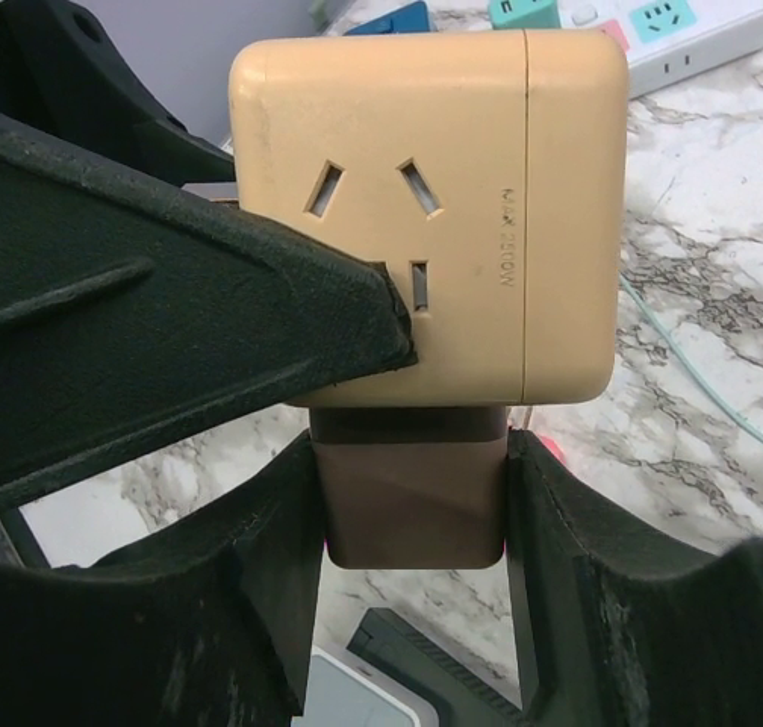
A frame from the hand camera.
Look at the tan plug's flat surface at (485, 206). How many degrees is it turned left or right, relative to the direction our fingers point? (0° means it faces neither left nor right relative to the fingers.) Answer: 1° right
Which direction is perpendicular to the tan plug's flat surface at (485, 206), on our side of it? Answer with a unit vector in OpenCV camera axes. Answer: x=-0.10, y=0.27, z=-0.96
